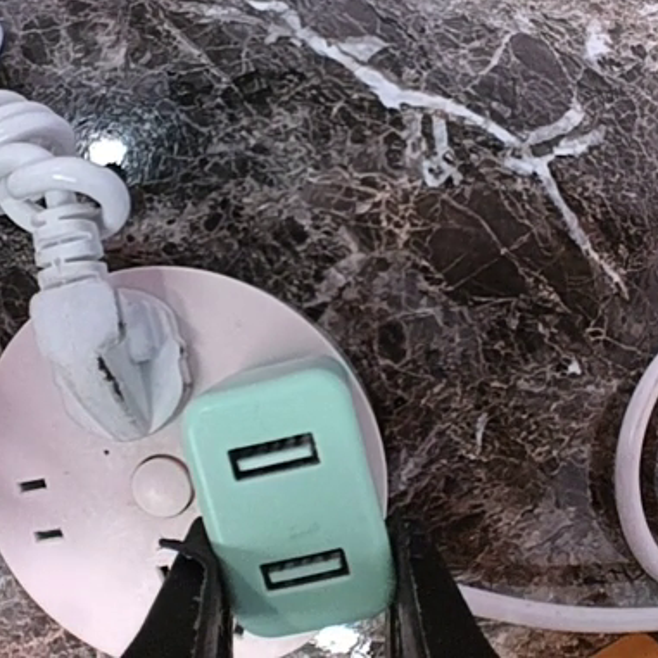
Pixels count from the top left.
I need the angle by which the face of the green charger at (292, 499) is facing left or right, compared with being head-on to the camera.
left by 3 deg
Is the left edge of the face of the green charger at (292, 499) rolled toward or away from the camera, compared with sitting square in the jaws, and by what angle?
0 deg
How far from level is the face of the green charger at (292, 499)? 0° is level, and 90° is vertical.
2 deg
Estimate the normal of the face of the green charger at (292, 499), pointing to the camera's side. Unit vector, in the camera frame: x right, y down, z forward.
x=0.01, y=-0.03, z=-1.00
